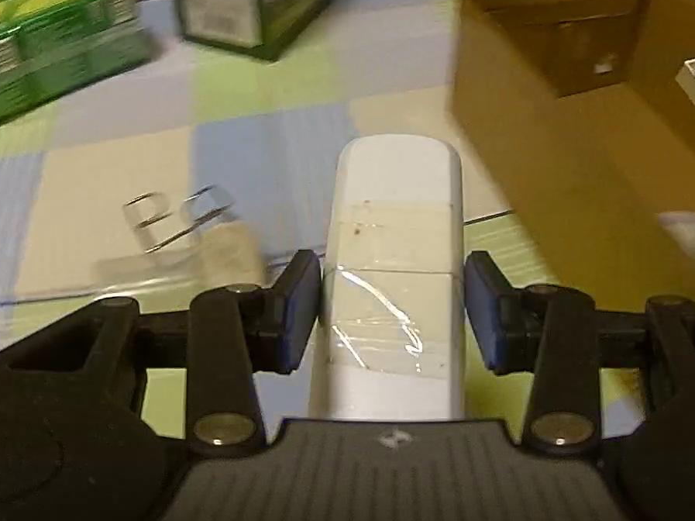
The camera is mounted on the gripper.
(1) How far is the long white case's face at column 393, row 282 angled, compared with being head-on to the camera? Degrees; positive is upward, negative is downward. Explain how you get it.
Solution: Normal (right, down, forward): x=-0.07, y=-0.48, z=-0.87
Result: 26
